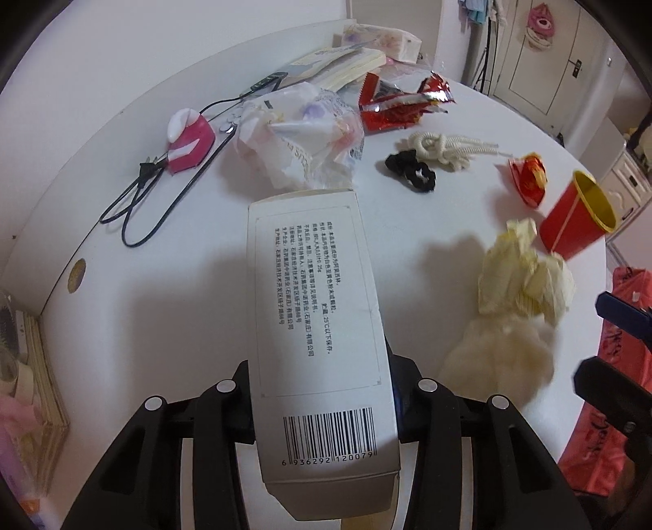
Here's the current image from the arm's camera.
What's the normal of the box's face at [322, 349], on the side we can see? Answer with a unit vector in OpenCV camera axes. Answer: x=-0.07, y=-0.42, z=-0.90
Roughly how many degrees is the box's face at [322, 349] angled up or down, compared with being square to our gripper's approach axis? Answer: Up by 37 degrees
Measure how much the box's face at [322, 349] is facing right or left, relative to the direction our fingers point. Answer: Left by 6 degrees
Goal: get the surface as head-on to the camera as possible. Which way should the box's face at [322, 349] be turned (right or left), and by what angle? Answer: Turn it right by 4 degrees
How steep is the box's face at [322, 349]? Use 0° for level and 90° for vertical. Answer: 1 degree
